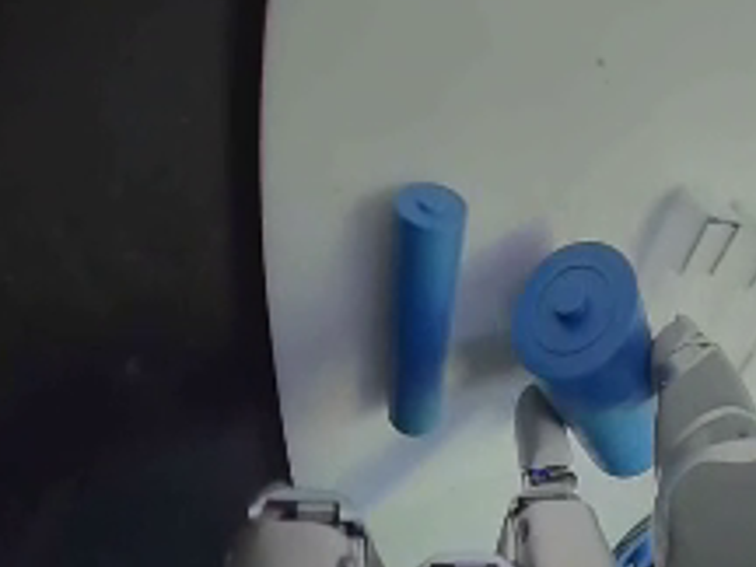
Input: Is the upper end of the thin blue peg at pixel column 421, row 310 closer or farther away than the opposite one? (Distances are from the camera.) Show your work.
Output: Ends: upper column 435, row 184; lower column 414, row 435
Axis, lower to upper (right, down, forward): [0.01, -0.81, -0.59]
Result: closer
